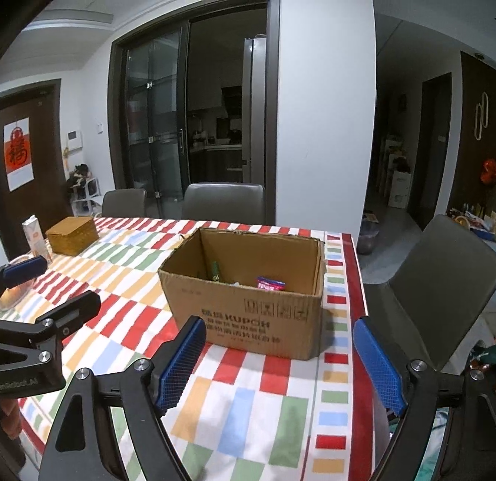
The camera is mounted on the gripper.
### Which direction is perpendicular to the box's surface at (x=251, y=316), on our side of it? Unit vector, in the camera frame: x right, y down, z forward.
x=-0.29, y=0.49, z=-0.82

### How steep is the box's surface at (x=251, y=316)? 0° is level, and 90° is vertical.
89°

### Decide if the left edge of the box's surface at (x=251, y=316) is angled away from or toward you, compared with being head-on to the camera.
away from me

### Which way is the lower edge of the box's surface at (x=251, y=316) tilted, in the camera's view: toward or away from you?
away from me

